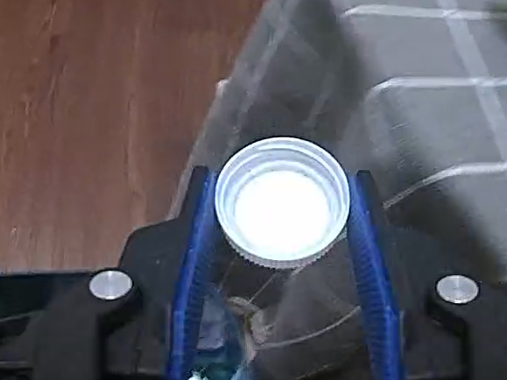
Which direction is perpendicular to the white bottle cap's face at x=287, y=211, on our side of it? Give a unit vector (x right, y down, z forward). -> (-0.06, -0.33, -0.94)
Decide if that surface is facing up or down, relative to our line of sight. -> Up.
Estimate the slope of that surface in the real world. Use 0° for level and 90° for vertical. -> 12°.
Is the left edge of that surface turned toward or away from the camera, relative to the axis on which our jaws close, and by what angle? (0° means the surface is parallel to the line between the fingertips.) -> 2° away.
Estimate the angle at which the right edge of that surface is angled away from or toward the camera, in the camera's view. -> 0°.
